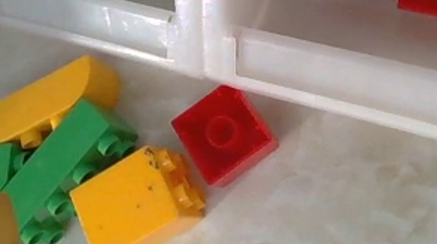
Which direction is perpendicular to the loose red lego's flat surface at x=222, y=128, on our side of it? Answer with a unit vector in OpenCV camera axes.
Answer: (-0.25, -0.02, -0.97)
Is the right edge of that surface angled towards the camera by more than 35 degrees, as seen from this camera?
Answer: nope
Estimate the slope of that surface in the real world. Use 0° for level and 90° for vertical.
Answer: 9 degrees
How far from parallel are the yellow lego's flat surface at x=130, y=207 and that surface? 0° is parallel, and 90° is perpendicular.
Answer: 9 degrees
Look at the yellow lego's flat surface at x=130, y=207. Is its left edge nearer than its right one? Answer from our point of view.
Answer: nope
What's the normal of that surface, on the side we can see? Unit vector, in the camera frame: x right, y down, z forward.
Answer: (-0.27, -0.17, -0.95)
